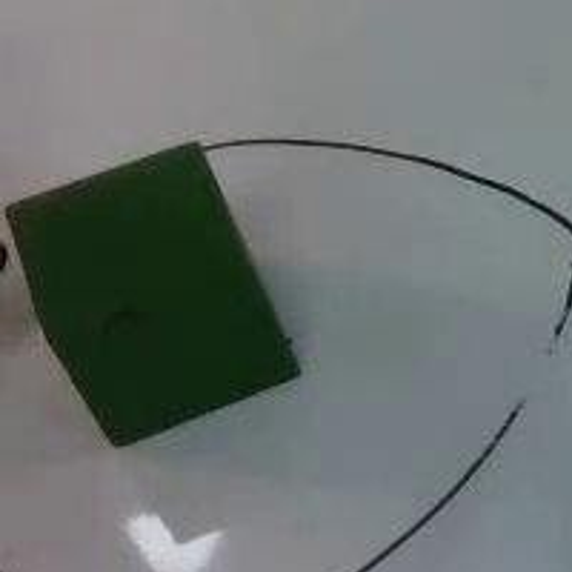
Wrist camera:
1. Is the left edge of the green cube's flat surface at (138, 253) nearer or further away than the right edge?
Further away.
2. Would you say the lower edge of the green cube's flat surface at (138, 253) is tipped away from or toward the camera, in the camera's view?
Toward the camera.
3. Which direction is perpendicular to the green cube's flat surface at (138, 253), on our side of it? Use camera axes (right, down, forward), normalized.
[-0.27, -0.65, -0.71]
